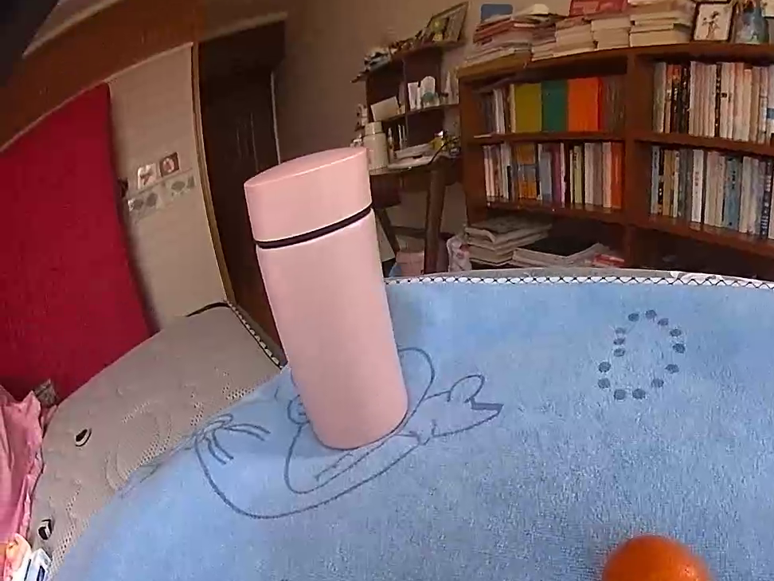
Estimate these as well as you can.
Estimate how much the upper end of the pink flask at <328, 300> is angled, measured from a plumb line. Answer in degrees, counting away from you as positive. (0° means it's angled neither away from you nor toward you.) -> -3
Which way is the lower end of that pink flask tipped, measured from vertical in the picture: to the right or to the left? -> To the right.
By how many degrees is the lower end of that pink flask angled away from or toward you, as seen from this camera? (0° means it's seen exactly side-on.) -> Away from me by 24°.
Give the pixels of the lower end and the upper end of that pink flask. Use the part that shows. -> <371, 441> and <302, 157>
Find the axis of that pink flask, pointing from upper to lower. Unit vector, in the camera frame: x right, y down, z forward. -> [0.20, 0.90, 0.39]
